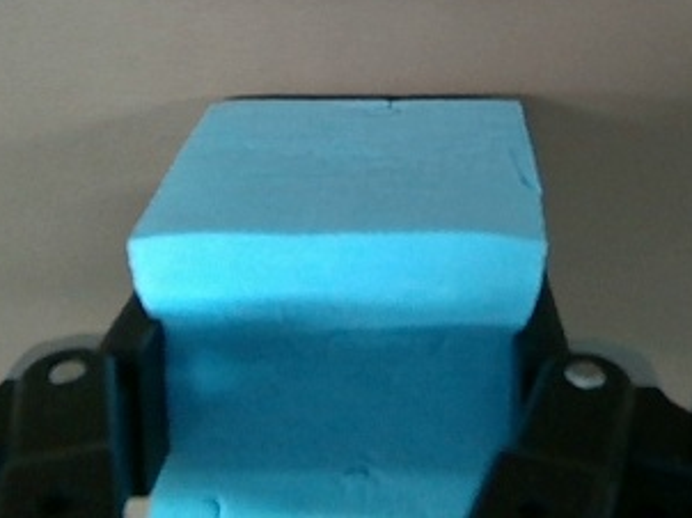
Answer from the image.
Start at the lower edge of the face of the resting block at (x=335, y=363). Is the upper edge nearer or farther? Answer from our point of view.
nearer
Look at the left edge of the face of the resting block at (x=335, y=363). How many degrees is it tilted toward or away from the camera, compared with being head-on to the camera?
away by 5°
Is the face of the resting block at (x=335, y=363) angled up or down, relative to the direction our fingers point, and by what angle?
down by 2°
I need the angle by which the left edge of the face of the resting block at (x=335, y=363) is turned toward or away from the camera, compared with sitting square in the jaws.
0°
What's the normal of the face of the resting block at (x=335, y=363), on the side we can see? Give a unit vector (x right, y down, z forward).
(-0.06, 0.45, -0.89)
